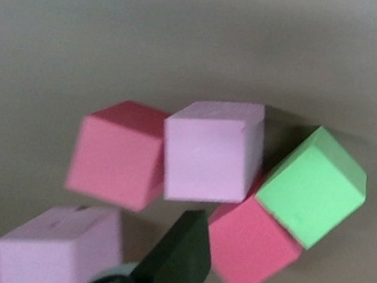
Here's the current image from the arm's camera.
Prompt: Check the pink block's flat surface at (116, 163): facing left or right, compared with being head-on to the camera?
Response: Left.

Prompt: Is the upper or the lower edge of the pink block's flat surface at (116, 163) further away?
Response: Lower.

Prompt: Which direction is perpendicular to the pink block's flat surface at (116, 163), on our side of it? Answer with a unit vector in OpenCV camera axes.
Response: x=-0.38, y=0.28, z=-0.88

